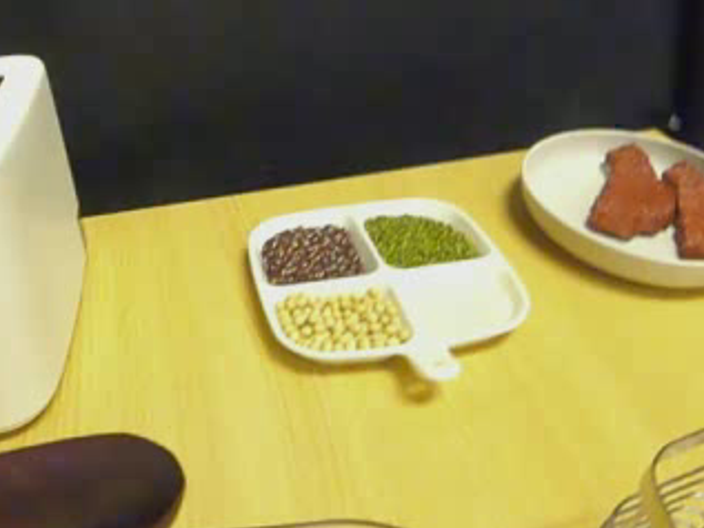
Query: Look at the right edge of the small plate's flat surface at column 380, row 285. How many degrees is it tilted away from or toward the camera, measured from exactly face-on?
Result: away by 5 degrees
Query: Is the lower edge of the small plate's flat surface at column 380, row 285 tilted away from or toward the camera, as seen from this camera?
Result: toward
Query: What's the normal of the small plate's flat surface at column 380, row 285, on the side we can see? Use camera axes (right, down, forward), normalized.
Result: (0.02, -0.82, -0.58)
